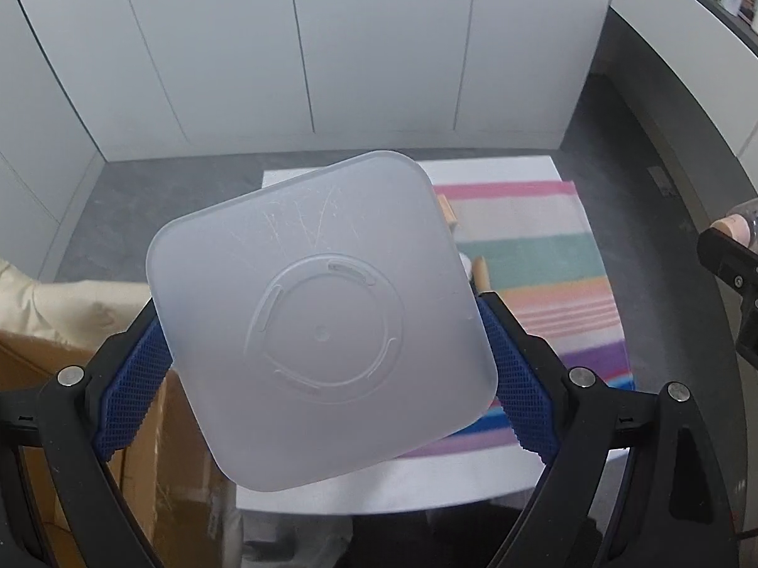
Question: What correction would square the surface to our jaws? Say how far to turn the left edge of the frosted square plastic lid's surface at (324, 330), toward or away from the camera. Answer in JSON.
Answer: {"turn": "toward", "degrees": 1}

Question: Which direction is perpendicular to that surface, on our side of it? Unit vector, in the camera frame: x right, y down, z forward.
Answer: [0.14, 0.04, -0.99]

